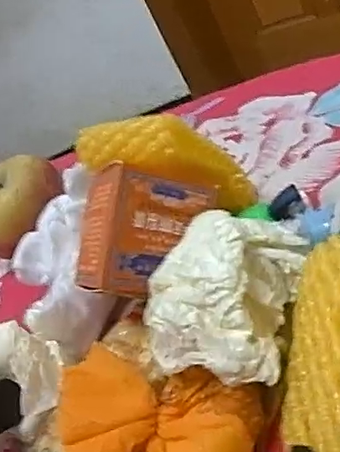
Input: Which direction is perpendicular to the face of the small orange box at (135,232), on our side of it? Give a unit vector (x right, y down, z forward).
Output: x=0.32, y=-0.09, z=-0.94
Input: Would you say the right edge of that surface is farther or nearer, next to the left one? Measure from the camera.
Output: Farther
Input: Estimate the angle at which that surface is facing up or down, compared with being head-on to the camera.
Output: Up by 5°
